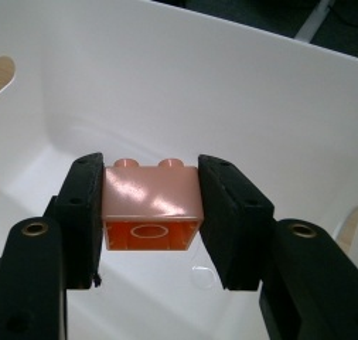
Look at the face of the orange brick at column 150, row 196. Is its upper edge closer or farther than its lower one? Farther.
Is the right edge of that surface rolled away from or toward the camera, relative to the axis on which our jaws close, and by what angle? 1° toward.
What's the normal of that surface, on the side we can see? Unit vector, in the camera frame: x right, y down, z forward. [0.14, -0.50, -0.86]
